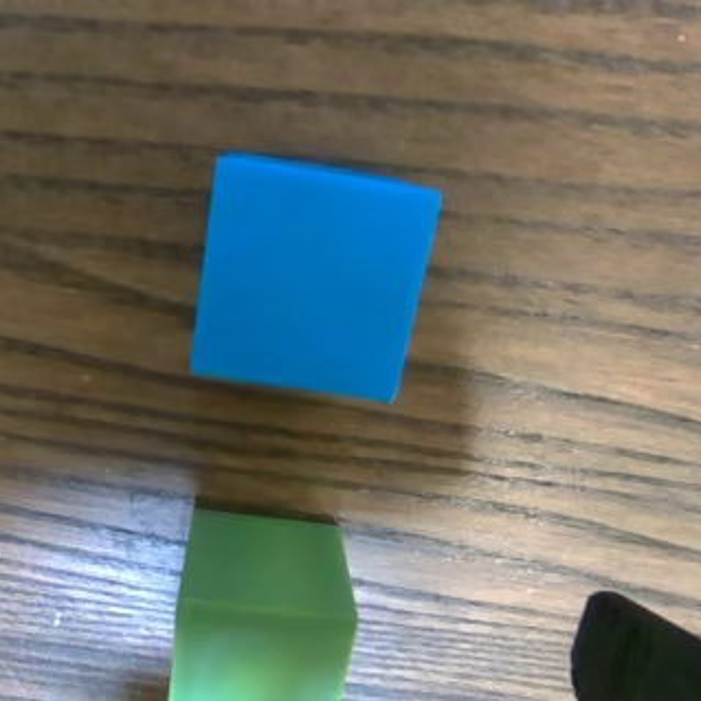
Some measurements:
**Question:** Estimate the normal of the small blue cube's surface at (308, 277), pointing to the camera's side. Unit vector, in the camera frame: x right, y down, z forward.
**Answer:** [0.09, 0.17, -0.98]

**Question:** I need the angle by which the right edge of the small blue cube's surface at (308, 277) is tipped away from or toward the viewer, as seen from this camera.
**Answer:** 2° away from the viewer

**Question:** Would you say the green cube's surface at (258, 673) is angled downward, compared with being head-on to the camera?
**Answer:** Yes

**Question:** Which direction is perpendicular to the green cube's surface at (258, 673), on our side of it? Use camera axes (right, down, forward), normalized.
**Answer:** [0.12, 0.22, -0.97]

